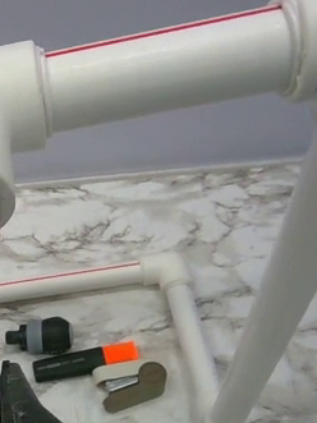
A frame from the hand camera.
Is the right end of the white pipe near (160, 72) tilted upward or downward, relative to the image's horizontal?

up

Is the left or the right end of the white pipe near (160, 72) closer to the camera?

left

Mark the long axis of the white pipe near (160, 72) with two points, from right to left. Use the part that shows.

(293, 44) and (47, 97)

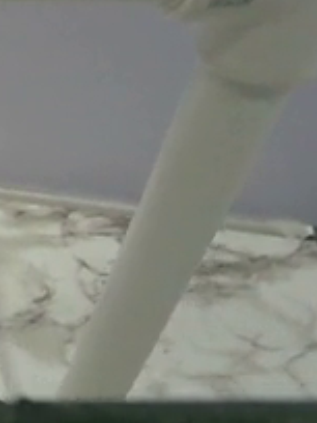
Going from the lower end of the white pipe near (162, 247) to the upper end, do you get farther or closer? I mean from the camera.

closer

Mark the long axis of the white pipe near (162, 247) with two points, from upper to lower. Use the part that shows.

(243, 80) and (83, 408)

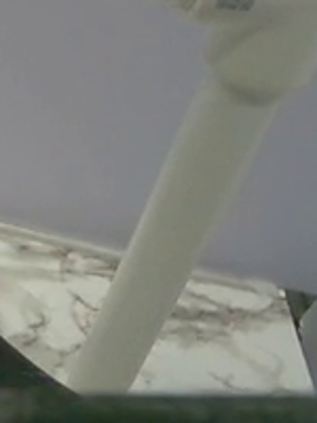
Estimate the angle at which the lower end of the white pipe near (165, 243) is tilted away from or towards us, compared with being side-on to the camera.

37° away

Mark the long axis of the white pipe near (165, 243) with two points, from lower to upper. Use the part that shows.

(88, 395) and (242, 88)

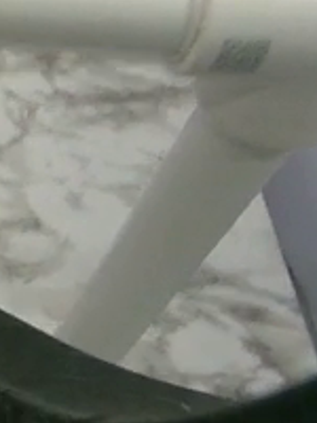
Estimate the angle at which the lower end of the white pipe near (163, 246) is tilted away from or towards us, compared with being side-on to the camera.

50° away

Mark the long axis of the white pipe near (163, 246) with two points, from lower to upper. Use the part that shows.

(85, 355) and (245, 132)

